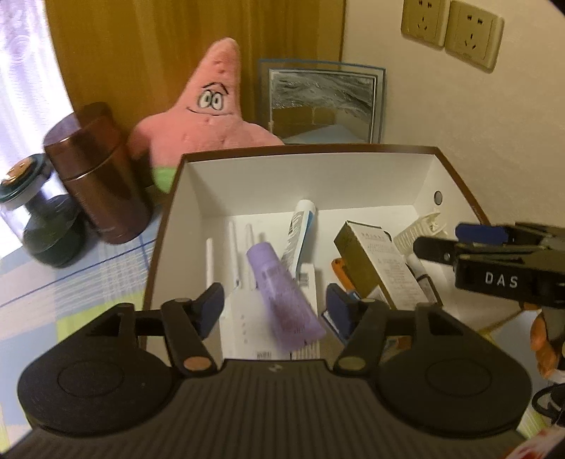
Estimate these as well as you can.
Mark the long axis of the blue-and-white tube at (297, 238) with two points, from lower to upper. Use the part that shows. (286, 276) and (308, 199)
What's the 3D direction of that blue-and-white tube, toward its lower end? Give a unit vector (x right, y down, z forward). x=-0.22, y=0.60, z=-0.77
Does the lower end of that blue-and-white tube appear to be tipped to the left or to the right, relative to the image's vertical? left
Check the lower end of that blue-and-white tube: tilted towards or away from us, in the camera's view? towards
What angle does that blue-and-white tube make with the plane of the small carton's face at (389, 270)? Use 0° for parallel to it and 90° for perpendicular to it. 2 deg
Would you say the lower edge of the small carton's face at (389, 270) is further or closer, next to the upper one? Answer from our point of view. closer
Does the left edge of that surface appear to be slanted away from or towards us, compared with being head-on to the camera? towards
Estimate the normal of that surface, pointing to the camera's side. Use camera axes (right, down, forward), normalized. x=0.30, y=-0.74, z=-0.61
